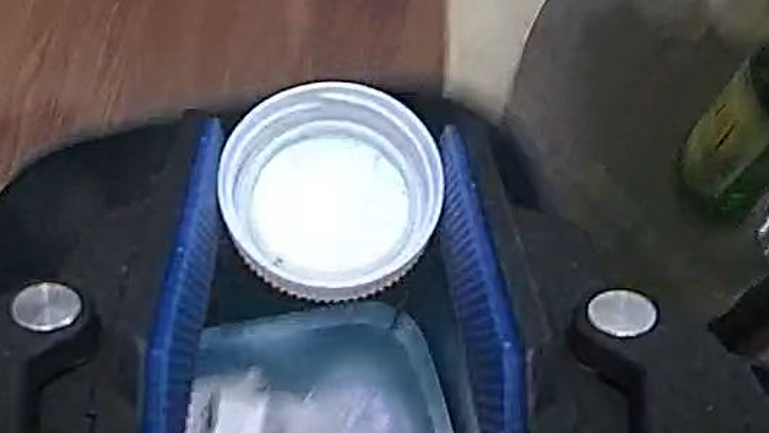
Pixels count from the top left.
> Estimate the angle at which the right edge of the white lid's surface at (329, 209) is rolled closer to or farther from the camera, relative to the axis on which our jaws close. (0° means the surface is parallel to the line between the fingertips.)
Farther by 4 degrees
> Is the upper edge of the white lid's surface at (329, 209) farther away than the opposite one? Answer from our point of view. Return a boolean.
True
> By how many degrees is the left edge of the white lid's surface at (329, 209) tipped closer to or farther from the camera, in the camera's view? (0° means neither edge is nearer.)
Closer by 5 degrees
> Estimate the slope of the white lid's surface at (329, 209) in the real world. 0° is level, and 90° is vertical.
8 degrees
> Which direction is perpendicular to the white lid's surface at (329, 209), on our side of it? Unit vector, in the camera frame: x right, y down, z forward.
x=0.14, y=-0.24, z=-0.96
